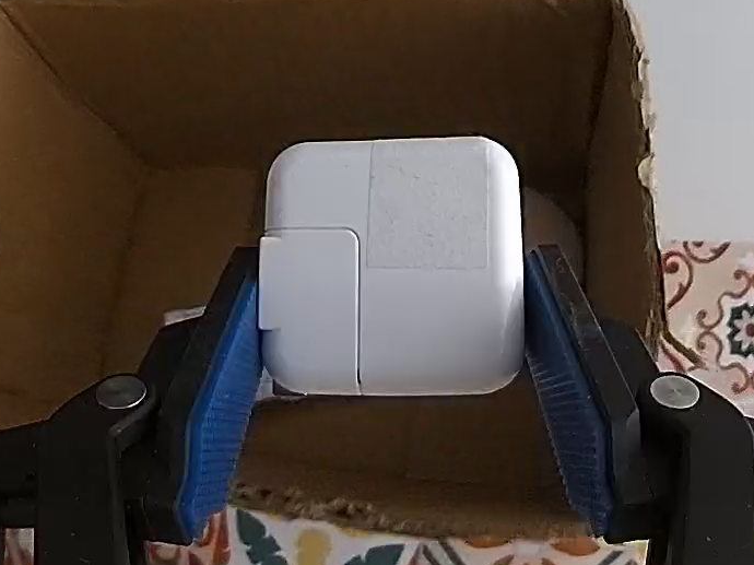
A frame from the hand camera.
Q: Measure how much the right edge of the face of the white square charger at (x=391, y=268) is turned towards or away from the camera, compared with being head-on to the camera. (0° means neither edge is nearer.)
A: Towards the camera by 5°
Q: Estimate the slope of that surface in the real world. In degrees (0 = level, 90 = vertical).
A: 11°
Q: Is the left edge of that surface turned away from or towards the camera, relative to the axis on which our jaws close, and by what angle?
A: Away from the camera by 5°
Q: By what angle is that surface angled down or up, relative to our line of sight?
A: Up by 6°
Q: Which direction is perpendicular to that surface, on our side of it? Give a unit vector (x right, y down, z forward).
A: [-0.11, -0.08, -0.99]
